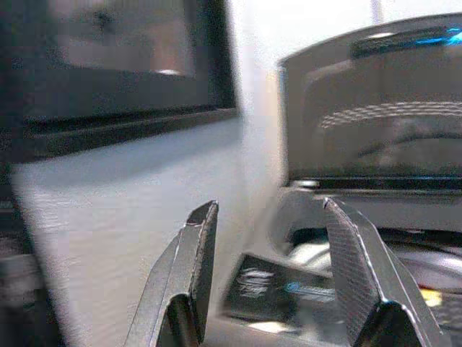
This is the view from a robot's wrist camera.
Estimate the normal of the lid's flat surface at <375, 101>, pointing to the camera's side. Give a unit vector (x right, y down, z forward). [-0.39, 0.27, -0.88]
